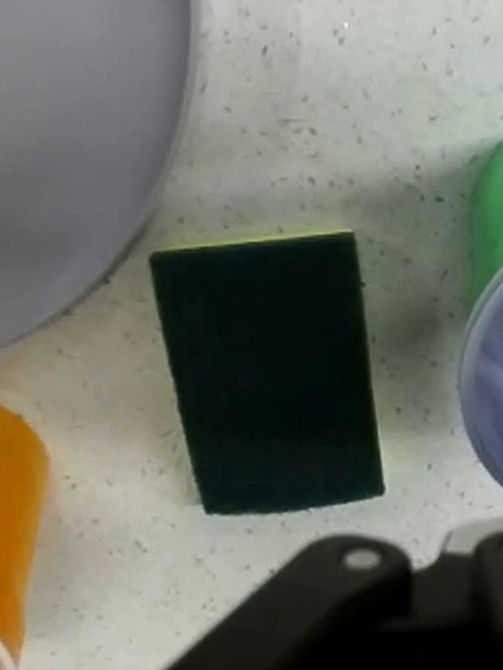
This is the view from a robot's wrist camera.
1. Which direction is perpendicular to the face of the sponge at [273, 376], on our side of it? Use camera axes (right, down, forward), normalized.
x=-0.09, y=0.40, z=-0.91
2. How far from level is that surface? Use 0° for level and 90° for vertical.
5 degrees
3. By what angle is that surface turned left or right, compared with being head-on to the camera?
left by 4 degrees
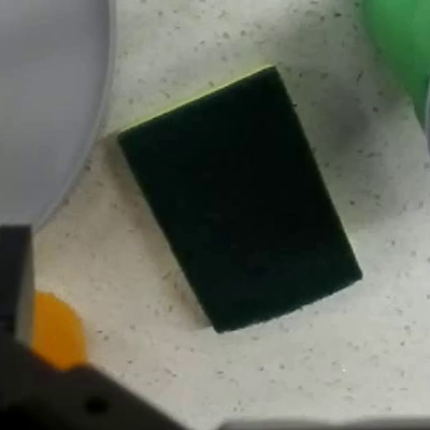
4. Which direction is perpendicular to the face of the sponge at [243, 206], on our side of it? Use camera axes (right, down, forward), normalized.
x=0.09, y=0.43, z=-0.90
